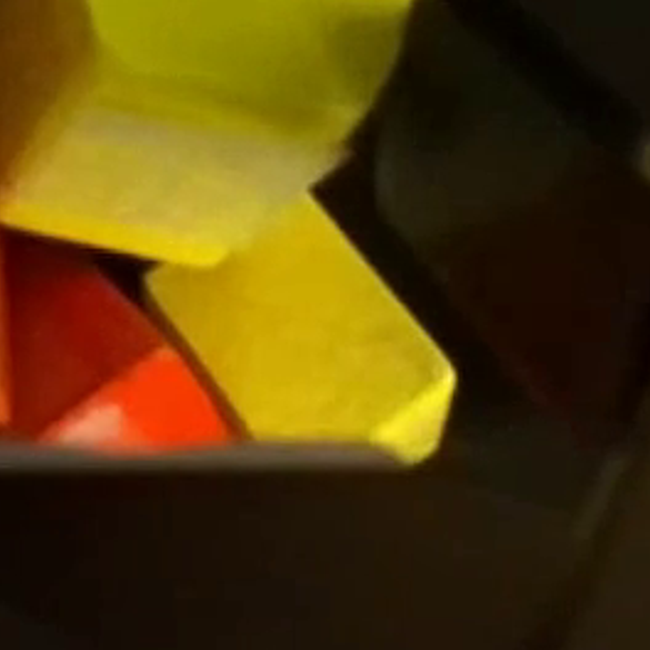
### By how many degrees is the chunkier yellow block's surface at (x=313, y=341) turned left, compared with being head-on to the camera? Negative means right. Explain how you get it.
Normal (right, down, forward): [0.03, -0.06, -1.00]
Result: -2

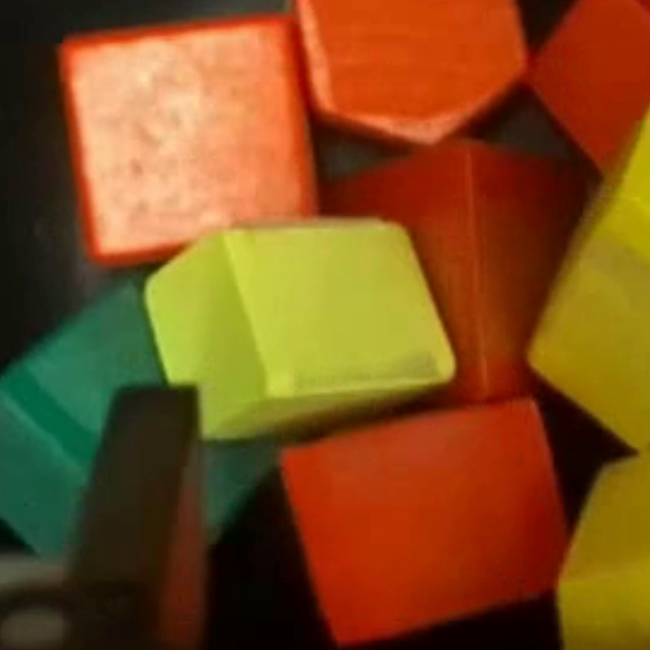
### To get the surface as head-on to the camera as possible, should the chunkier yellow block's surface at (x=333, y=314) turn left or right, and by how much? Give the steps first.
Normal (right, down, forward): [0.49, -0.42, -0.77]
Result: Turn it left by 33 degrees

